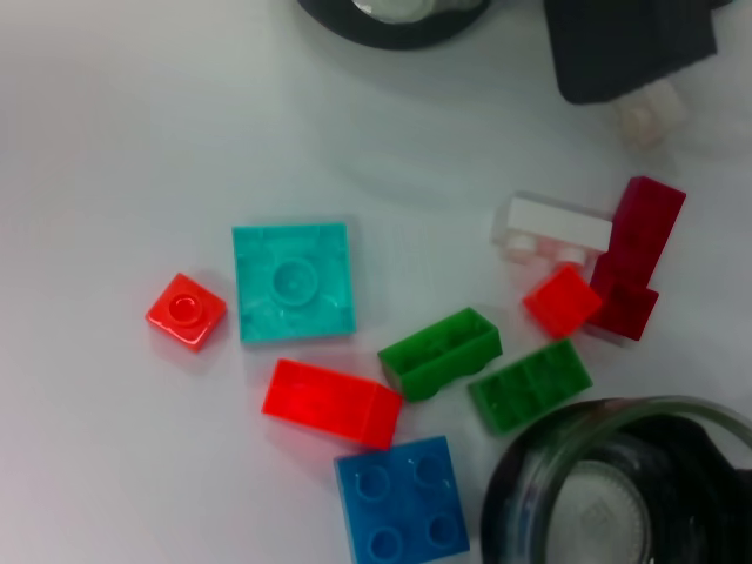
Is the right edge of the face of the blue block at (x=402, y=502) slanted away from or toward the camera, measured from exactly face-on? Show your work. Normal (right, down, forward): x=0.20, y=-0.22, z=-0.96
Result: Away from the camera
